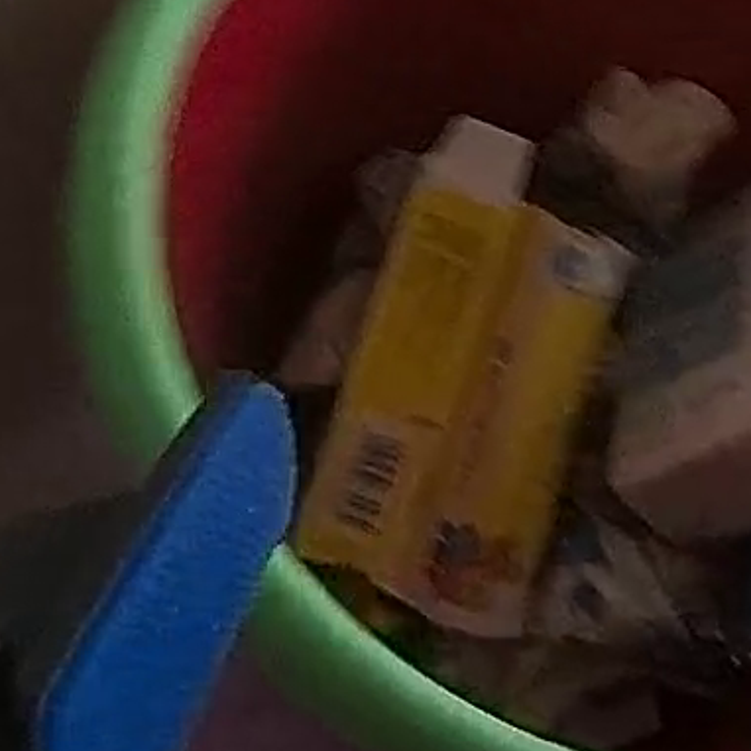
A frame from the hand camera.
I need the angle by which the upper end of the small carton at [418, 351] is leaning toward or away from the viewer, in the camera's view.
toward by 7 deg

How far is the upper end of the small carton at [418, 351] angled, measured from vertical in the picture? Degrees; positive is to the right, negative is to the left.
18

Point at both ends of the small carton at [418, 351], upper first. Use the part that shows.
[493, 127] and [348, 576]

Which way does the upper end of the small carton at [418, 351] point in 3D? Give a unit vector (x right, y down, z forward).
x=0.31, y=-0.94, z=-0.15

